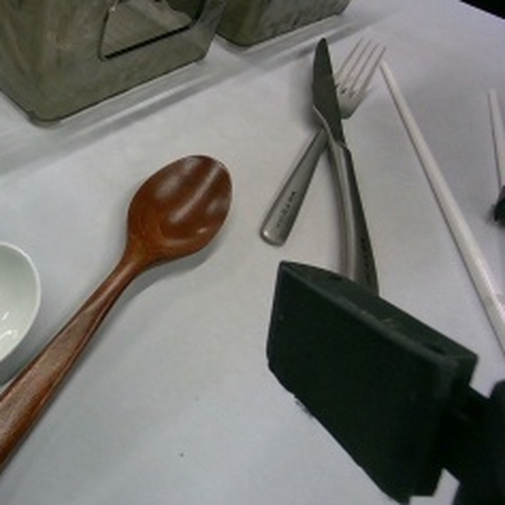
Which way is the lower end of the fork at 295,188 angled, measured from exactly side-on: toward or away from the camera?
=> Toward.
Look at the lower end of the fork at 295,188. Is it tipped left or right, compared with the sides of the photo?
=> Left.
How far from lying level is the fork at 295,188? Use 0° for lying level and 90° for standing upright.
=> 2 degrees.
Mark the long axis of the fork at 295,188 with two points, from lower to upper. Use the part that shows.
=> 268,243 and 324,129
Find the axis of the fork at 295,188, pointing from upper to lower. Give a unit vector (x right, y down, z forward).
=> x=-0.31, y=0.65, z=-0.69
